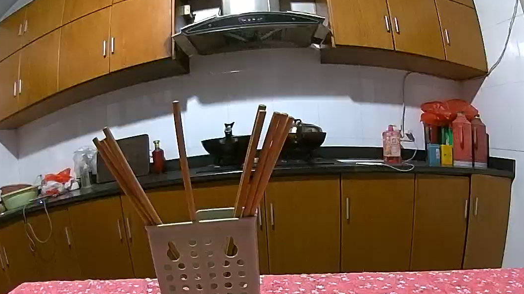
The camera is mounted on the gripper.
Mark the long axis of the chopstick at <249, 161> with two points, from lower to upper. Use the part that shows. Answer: <237, 217> and <263, 104>
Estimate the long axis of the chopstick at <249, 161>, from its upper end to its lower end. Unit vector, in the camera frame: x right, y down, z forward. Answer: x=-0.22, y=0.93, z=0.29
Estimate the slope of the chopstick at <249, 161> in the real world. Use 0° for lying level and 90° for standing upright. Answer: 65 degrees
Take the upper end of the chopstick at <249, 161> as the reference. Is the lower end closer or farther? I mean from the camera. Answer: Farther
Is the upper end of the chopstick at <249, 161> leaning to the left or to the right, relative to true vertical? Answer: To the right
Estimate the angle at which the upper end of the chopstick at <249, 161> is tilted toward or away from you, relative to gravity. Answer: 20 degrees toward me
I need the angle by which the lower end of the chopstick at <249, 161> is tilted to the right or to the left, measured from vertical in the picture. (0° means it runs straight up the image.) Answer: 13 degrees to the left
